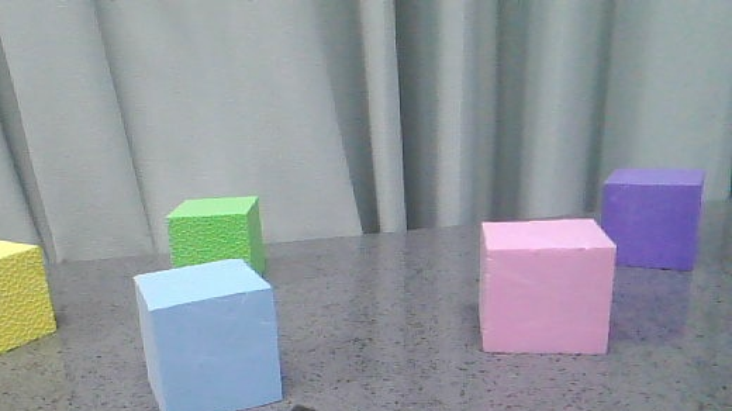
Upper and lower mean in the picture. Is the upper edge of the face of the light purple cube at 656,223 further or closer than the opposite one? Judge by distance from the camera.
closer

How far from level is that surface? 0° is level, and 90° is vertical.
90°

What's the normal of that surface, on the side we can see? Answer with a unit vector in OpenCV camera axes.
(-0.42, 0.21, -0.88)

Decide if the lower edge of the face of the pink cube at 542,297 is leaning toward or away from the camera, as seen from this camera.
away

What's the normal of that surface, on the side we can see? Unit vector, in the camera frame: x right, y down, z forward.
(-0.12, 0.21, -0.97)

